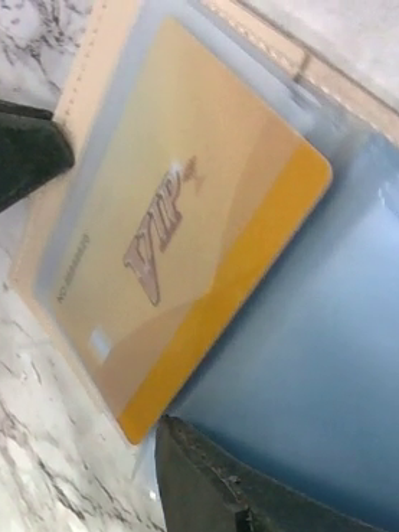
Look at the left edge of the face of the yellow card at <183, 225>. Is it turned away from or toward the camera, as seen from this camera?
away
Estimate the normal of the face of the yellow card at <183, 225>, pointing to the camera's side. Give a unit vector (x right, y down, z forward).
[-0.72, 0.05, -0.70]
